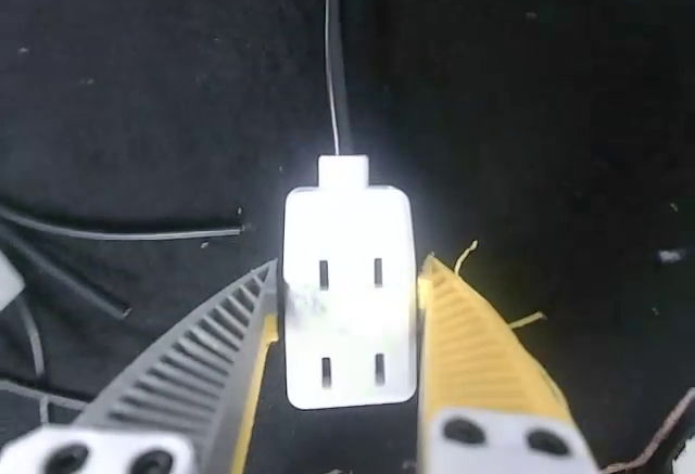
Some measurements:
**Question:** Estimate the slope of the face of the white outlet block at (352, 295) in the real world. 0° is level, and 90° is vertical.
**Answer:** 22°

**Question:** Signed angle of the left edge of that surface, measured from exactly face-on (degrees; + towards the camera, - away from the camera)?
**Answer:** 2

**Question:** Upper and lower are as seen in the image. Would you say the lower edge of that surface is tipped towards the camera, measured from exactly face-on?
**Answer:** no

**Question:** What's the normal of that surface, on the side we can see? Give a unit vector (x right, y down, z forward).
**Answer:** (0.03, 0.10, -0.99)

